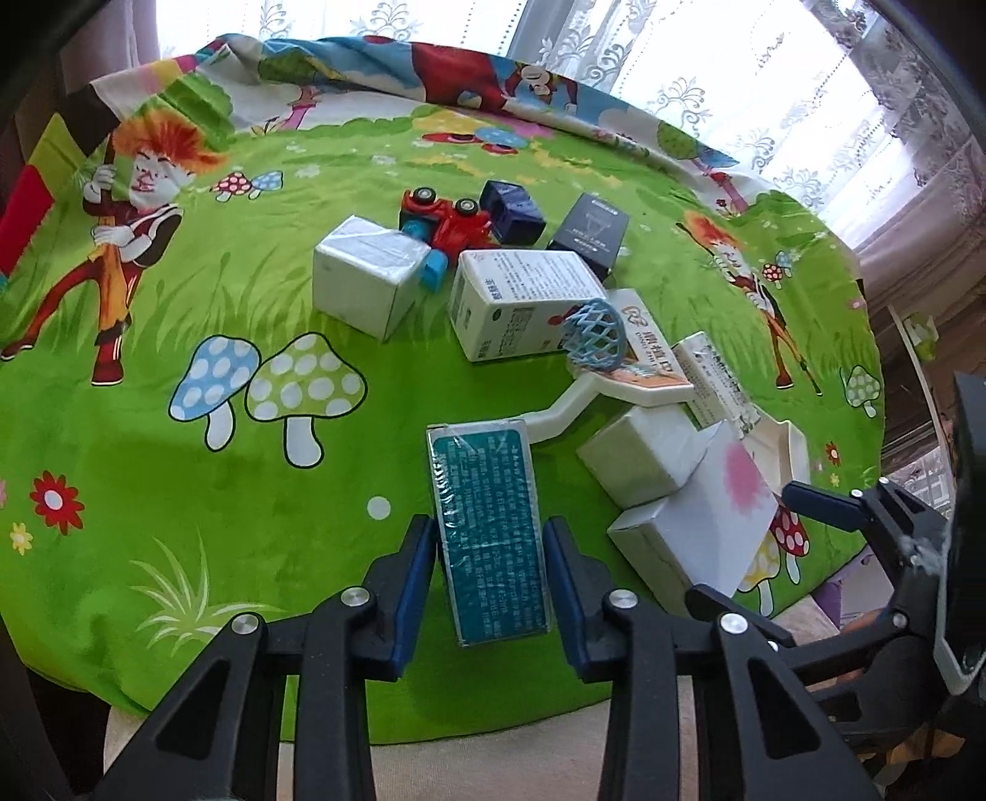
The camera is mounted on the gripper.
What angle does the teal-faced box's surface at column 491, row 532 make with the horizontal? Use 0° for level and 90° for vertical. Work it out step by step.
Normal (right, down, forward): [0.14, -0.25, -0.96]
Up: [0.27, -0.44, -0.85]
Result: 15°

